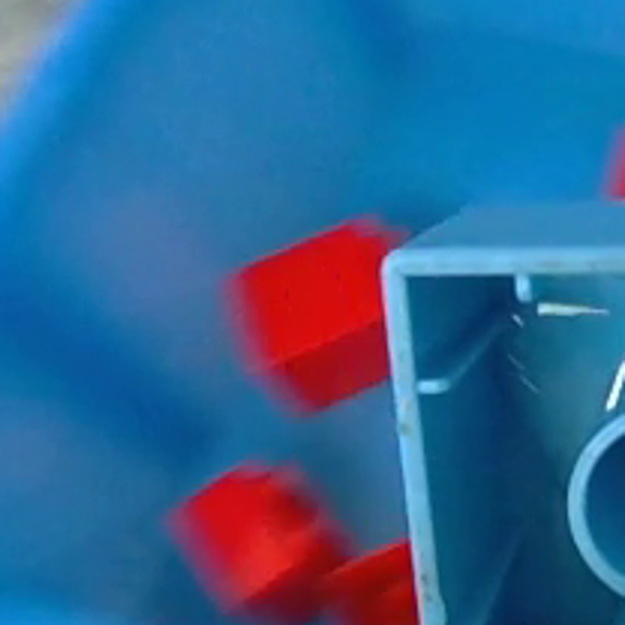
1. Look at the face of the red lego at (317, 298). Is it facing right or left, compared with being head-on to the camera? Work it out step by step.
Normal (right, down, forward): [-0.34, -0.41, -0.85]
Result: Left
